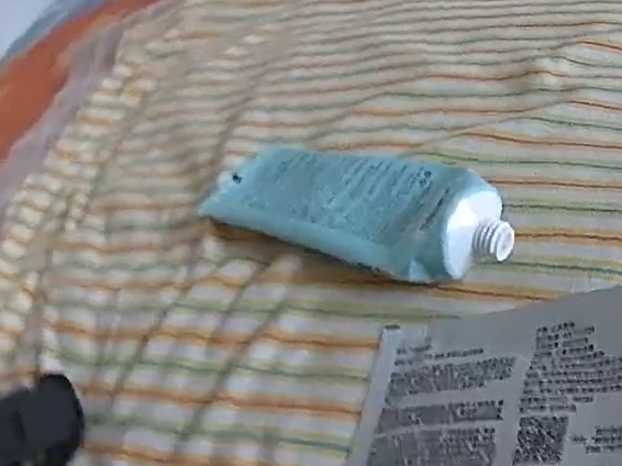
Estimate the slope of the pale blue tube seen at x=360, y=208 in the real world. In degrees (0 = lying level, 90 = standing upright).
5°

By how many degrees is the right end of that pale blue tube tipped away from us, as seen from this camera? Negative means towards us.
-48

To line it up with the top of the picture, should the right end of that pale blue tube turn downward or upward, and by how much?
Turn it 11° upward

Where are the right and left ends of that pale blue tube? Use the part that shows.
x=514, y=243 and x=206, y=181

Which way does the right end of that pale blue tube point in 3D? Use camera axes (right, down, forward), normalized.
(0.65, 0.17, -0.74)

